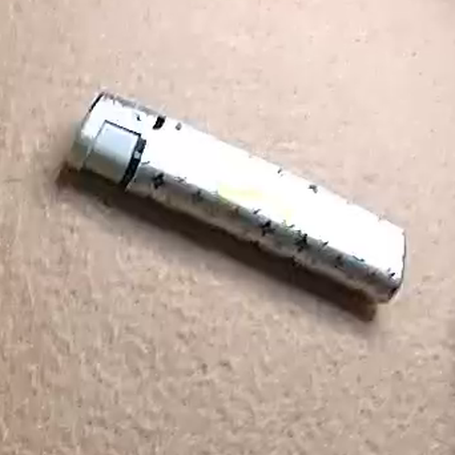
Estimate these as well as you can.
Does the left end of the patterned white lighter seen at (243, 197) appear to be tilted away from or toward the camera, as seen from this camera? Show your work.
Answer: Ends: left (78, 124); right (405, 278)
Axis, right to left (right, down, forward): (-0.89, -0.42, -0.15)
Result: toward the camera
